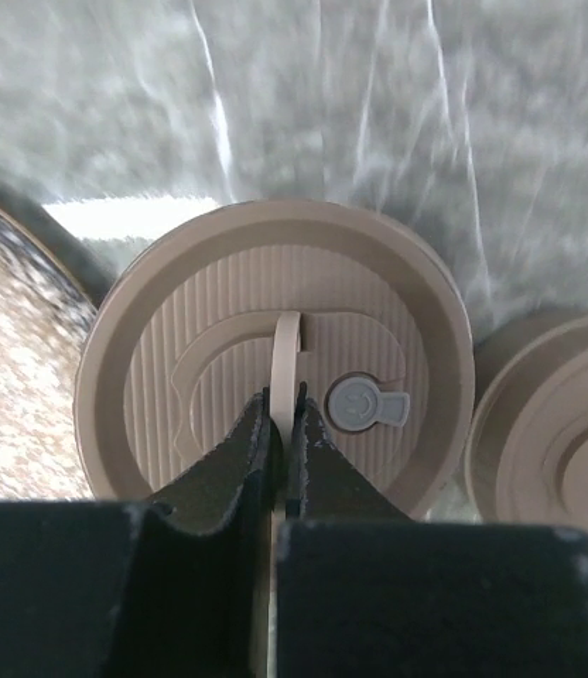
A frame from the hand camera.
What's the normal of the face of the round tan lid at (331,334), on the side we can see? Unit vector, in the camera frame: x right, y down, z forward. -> (0.08, 0.15, -0.99)
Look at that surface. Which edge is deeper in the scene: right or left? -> Right
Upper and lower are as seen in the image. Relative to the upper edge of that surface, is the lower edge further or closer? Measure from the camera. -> Further
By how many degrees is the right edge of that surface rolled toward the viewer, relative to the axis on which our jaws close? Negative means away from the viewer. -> -7
